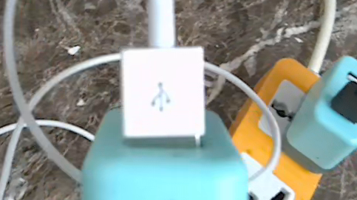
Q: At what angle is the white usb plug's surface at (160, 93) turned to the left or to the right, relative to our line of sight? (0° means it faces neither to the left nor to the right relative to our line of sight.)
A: 3° right
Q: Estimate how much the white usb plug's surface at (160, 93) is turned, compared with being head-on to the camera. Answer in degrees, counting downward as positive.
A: 7
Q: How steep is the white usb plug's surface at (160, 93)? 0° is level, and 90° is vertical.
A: 30°
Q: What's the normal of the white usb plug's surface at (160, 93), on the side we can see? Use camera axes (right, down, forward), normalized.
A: (0.09, 0.13, -0.99)
